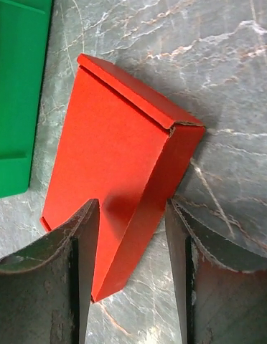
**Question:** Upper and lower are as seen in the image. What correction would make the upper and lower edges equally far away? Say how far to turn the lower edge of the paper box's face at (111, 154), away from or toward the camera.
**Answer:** Turn it toward the camera by 3°.

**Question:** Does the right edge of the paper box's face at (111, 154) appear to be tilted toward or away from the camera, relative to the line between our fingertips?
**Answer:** Toward the camera.

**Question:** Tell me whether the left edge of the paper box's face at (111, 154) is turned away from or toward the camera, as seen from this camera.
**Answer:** Away from the camera.

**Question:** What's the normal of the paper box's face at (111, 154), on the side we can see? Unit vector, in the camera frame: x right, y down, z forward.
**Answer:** (-0.74, 0.08, -0.67)

